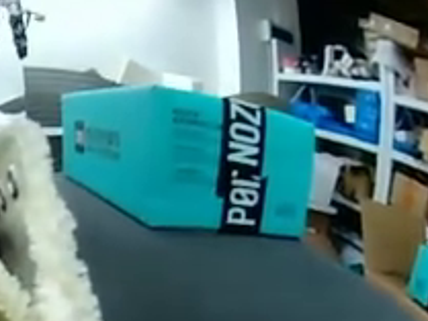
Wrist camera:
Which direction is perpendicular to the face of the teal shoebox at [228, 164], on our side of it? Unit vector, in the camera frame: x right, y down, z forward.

[0.54, 0.15, -0.83]

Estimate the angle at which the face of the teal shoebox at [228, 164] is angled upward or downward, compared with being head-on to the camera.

downward by 11 deg

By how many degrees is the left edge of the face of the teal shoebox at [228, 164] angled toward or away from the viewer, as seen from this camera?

toward the viewer by 35 deg

